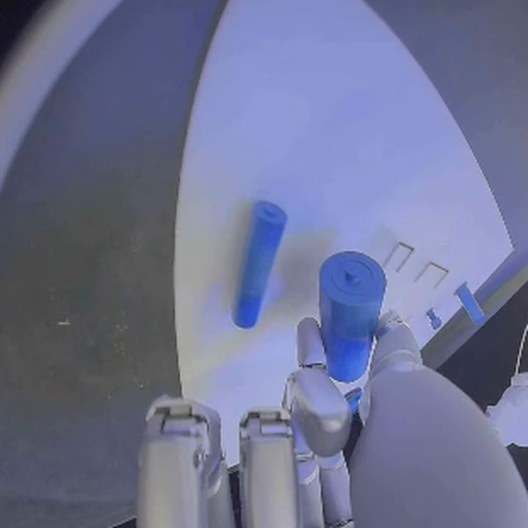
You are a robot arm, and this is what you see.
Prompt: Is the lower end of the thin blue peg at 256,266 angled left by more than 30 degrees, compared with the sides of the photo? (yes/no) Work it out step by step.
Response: Ends: lower 243,328; upper 273,204
Result: No.

